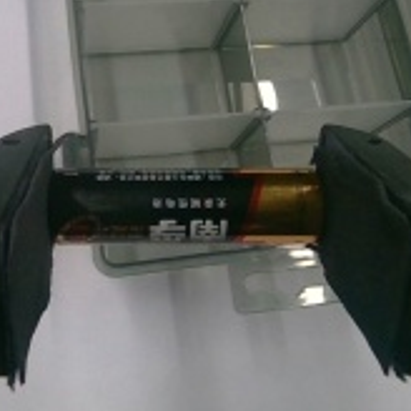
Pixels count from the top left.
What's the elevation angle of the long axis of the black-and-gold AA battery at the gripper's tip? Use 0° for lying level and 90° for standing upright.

5°

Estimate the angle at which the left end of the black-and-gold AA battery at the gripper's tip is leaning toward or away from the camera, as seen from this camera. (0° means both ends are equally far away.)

5° toward the camera

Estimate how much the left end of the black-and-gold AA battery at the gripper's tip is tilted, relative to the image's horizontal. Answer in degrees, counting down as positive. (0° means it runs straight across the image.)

0

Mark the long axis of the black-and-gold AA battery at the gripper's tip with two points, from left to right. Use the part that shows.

[50, 206] and [322, 207]

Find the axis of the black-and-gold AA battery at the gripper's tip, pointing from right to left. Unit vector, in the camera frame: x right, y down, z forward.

(-0.99, 0.00, -0.13)

